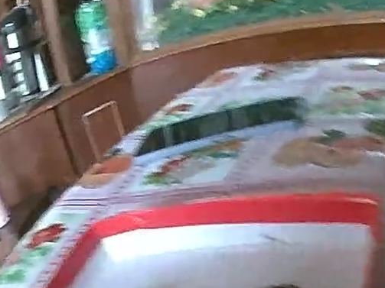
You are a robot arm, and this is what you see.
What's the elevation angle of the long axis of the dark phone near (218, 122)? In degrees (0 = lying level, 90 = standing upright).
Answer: 1°
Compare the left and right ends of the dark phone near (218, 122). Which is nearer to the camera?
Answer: Right
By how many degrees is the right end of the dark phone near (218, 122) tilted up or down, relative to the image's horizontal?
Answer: 14° up
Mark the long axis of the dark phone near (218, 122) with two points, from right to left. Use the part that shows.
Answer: (305, 105) and (133, 147)
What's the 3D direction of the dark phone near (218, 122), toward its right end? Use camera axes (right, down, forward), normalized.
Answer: (0.96, -0.19, -0.21)
